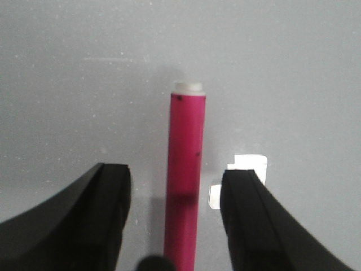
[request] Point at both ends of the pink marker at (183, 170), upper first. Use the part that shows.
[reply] (189, 82) and (177, 270)
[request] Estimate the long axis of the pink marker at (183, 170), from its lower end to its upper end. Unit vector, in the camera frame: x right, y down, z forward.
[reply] x=0.06, y=-0.98, z=-0.21
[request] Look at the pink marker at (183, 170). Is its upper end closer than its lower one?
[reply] yes
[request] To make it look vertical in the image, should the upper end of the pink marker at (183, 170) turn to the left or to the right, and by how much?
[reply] turn it to the left by 4°
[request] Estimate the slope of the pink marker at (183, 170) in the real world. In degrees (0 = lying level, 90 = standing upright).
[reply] 1°
